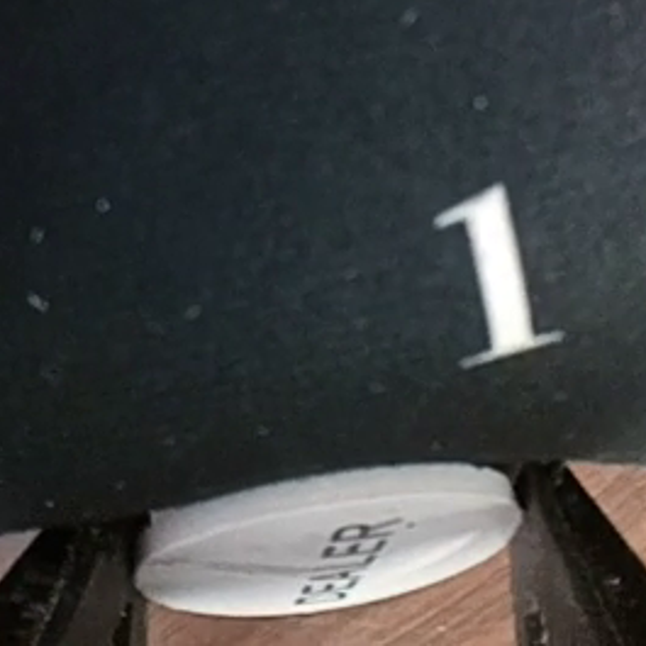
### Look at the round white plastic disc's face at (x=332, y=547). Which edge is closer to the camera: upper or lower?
the upper edge

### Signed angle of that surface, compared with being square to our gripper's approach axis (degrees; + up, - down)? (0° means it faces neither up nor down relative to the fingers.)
-9

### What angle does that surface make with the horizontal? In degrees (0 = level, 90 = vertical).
15°

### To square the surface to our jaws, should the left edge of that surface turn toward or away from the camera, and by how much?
turn it 9° away from the camera

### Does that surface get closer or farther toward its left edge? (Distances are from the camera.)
closer

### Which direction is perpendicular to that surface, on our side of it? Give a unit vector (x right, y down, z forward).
[0.14, 0.76, -0.64]

